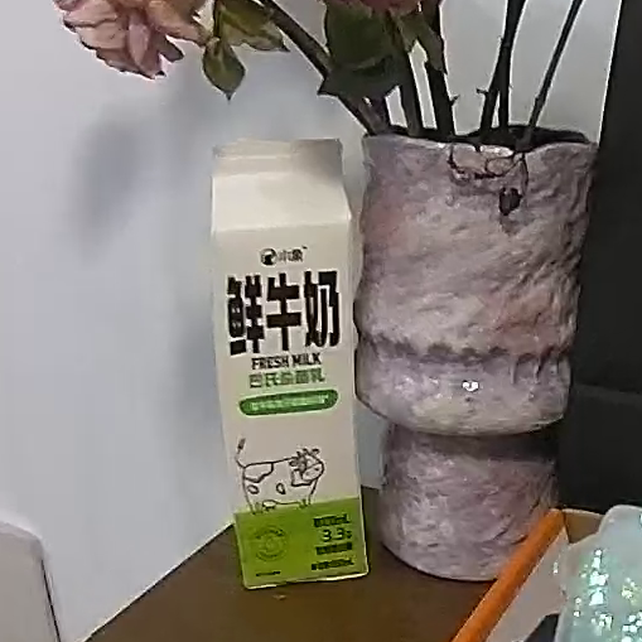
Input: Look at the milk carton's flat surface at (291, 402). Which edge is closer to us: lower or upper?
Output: The upper edge
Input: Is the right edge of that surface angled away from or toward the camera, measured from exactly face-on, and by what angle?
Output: Away from the camera by 5 deg
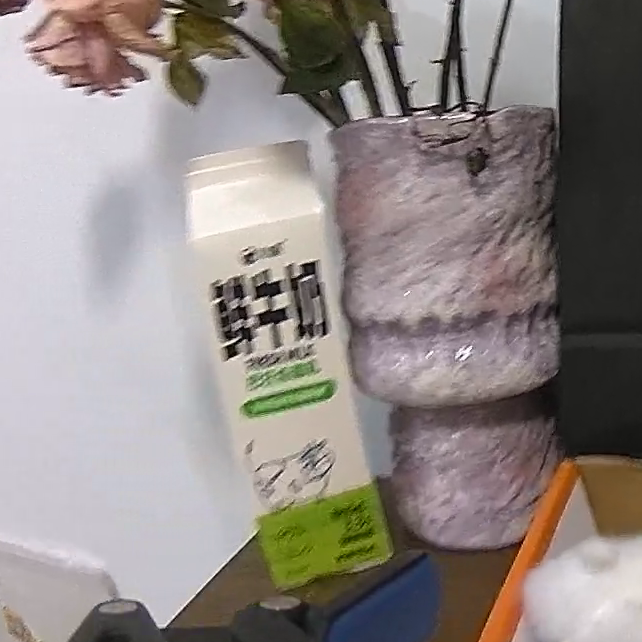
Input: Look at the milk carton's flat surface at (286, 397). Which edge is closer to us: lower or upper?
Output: The upper edge
